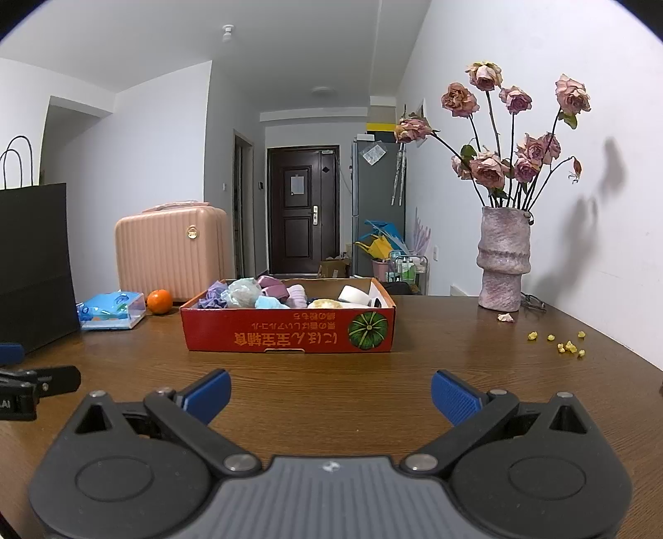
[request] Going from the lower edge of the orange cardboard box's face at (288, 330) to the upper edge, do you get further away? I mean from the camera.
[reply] no
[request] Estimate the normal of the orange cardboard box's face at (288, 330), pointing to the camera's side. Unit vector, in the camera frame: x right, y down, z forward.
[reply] [0.02, 0.22, -0.98]
